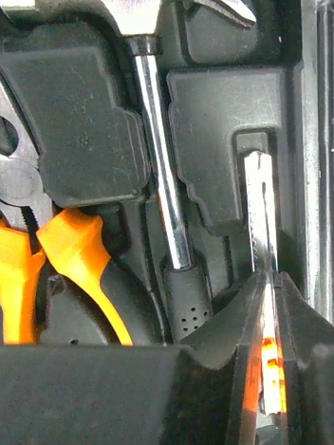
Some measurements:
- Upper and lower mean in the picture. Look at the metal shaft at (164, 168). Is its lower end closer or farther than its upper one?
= farther
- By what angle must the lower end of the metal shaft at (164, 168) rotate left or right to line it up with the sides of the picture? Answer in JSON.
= {"turn": "left", "degrees": 10}
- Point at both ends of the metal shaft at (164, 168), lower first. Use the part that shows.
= (182, 269) and (144, 55)
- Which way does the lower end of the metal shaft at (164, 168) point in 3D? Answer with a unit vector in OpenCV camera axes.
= [0.16, 0.93, 0.32]
